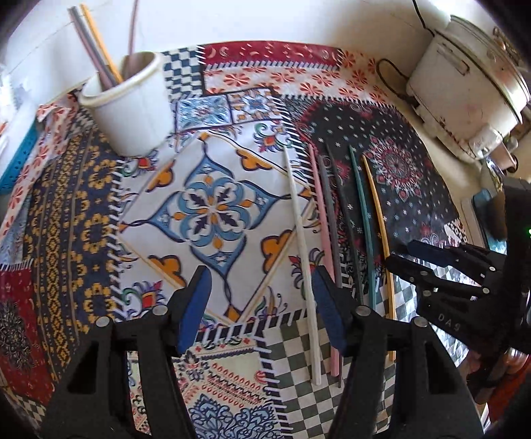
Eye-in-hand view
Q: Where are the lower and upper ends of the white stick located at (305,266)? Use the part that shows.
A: (317,385) and (284,147)
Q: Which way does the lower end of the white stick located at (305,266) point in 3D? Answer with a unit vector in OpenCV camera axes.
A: (0.10, 0.93, -0.36)
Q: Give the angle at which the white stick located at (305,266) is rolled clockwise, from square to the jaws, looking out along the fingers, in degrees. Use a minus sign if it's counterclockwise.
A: -7
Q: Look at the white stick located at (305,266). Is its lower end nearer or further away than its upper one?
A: nearer
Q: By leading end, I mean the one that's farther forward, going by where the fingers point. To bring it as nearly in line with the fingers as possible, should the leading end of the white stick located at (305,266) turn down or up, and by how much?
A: turn it 53 deg down
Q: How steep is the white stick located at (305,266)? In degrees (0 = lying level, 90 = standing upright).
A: 1 deg
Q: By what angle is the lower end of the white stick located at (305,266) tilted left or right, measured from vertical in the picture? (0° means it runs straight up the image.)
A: 8 deg right
